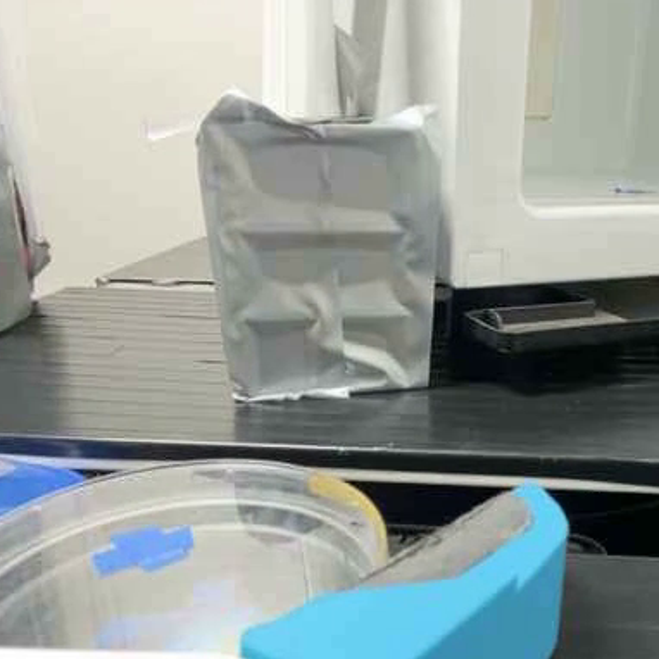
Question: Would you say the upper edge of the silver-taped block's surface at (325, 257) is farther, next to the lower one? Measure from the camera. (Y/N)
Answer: N

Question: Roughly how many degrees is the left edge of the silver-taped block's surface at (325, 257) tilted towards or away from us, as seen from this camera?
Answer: 4° towards.

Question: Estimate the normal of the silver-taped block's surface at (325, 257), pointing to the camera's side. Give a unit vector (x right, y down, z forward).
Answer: x=0.07, y=0.25, z=-0.97

